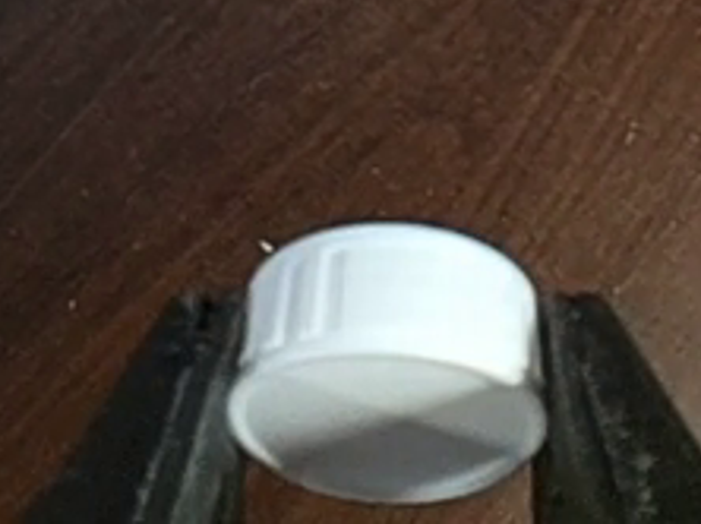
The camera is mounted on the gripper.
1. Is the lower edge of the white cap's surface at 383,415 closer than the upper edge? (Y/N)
N
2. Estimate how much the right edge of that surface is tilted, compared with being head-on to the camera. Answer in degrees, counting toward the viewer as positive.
8
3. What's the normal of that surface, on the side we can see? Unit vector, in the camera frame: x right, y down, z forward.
[-0.09, 0.76, -0.64]
